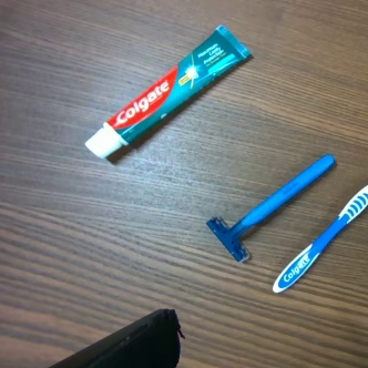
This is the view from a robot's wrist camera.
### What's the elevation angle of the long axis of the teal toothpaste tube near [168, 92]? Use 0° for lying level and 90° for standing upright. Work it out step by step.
Ends: left [93, 153]; right [238, 37]
Axis, right to left (right, down, forward): (-0.71, 0.70, 0.01)
Up: (-0.27, -0.16, -0.95)
Result: 4 deg.

